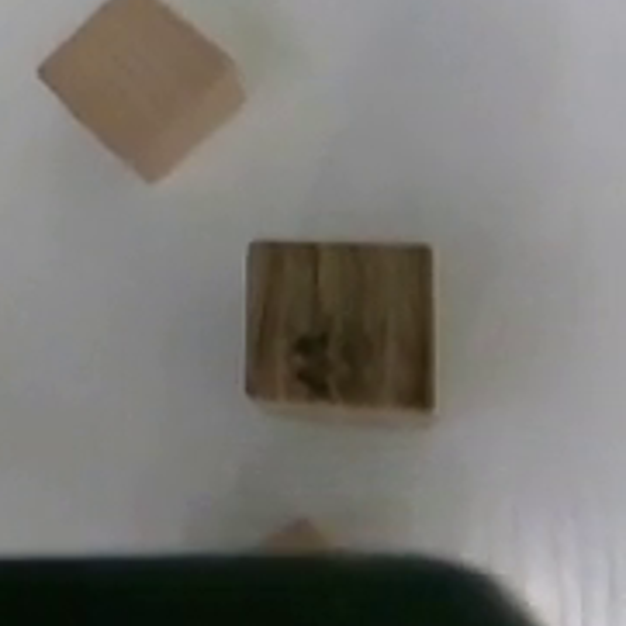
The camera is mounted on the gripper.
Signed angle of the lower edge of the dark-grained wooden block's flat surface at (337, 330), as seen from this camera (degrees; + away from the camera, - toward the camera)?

-6

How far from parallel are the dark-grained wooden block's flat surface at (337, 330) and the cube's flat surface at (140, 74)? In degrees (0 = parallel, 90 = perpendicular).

0°.

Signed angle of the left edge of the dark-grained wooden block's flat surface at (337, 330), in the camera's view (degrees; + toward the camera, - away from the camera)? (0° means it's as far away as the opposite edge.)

-2

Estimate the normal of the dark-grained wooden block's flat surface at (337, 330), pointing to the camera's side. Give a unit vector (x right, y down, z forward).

x=-0.05, y=-0.12, z=-0.99

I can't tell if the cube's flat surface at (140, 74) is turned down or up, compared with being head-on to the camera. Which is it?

Up.

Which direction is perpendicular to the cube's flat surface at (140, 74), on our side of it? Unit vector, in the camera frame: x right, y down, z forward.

x=-0.05, y=-0.12, z=-0.99

